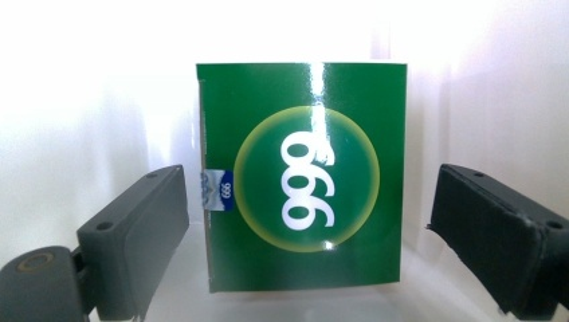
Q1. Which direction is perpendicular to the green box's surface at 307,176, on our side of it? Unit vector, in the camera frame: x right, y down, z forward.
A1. [0.07, 0.13, -0.99]

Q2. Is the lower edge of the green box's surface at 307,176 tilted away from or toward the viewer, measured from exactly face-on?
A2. Away

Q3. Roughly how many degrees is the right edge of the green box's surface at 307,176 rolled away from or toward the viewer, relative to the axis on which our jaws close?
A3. Away by 3 degrees

